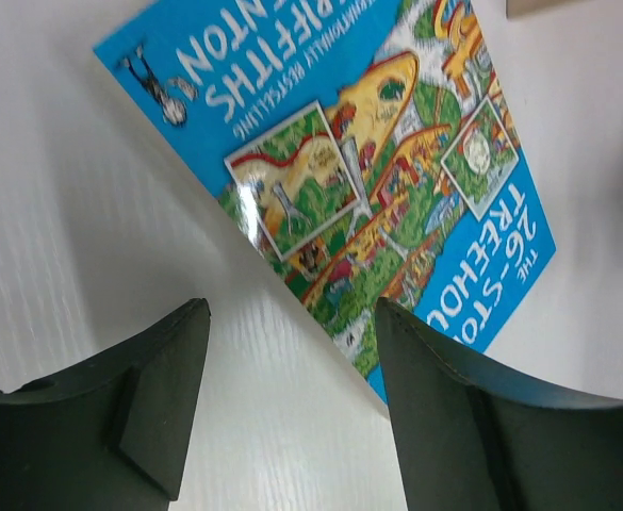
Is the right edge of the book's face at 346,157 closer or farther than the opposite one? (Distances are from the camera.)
farther

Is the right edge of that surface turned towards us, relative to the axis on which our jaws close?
no

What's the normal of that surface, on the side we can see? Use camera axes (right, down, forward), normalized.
x=0.53, y=0.18, z=-0.83

